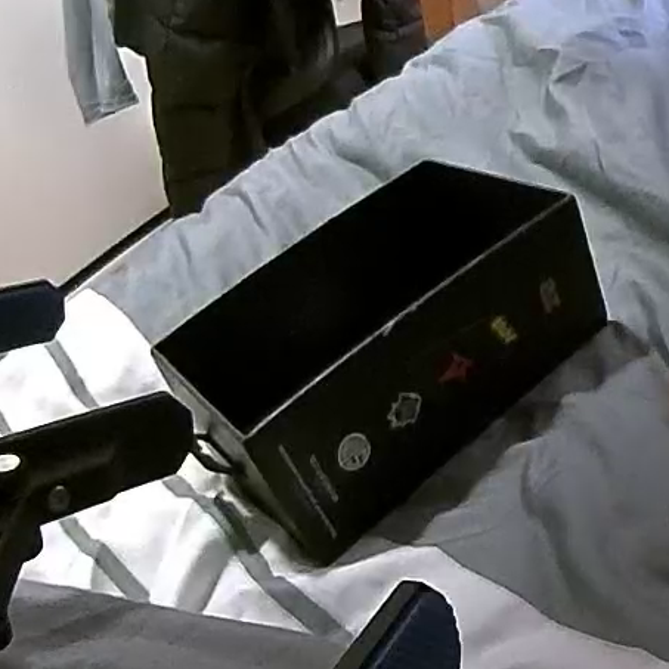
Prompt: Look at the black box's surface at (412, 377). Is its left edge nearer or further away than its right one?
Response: Nearer

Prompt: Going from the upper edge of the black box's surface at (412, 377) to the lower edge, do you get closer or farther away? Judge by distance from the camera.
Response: Farther away

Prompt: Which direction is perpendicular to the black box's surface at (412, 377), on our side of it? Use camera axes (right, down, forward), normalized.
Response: x=0.46, y=0.24, z=-0.85

